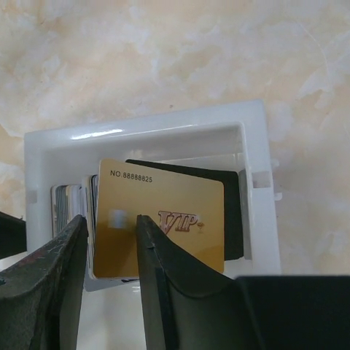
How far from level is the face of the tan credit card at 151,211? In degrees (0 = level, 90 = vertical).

44 deg

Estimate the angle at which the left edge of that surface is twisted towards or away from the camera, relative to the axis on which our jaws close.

towards by 25 deg

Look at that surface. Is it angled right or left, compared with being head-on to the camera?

right

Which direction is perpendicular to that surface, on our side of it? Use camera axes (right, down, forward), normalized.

x=0.57, y=-0.15, z=-0.81

